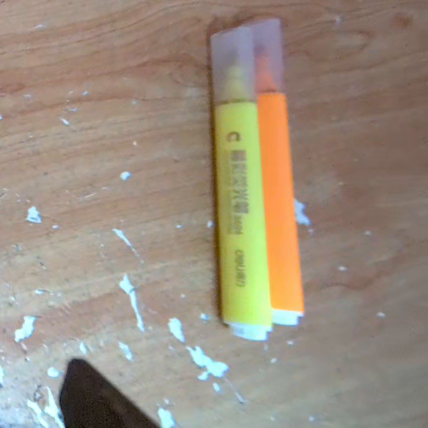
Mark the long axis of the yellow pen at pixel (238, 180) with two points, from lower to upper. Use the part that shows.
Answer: (247, 338) and (230, 28)
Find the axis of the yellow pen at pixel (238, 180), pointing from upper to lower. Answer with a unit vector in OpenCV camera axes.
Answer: (-0.01, 0.99, -0.12)
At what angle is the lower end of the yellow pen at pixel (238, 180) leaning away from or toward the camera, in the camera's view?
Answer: Toward by 11°.
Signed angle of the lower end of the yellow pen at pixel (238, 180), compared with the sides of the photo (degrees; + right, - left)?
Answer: 3
